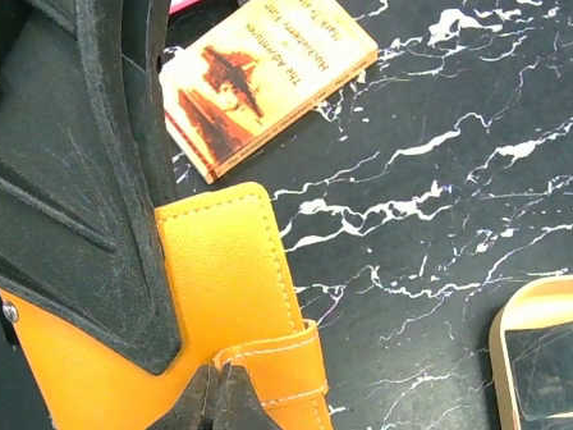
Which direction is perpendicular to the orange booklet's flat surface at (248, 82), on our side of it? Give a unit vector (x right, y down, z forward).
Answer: (-0.09, -0.35, -0.93)
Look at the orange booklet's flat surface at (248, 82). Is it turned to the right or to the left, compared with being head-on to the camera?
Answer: to the left
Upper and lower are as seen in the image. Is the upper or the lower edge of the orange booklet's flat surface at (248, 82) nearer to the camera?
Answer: the lower edge
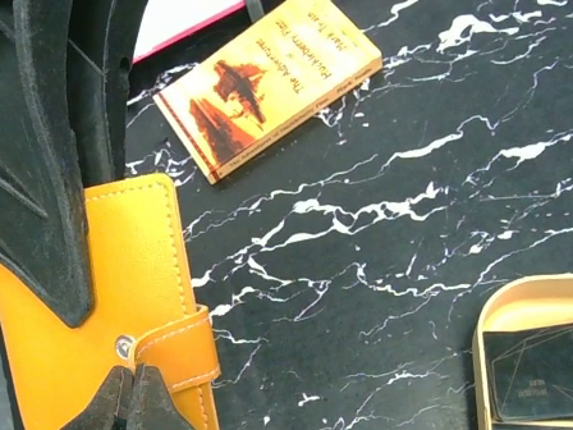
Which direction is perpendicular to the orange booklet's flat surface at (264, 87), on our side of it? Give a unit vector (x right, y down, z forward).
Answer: (-0.15, -0.40, -0.90)
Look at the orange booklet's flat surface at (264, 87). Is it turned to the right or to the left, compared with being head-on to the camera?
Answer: to the left
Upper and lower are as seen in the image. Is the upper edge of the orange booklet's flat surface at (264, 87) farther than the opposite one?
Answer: yep
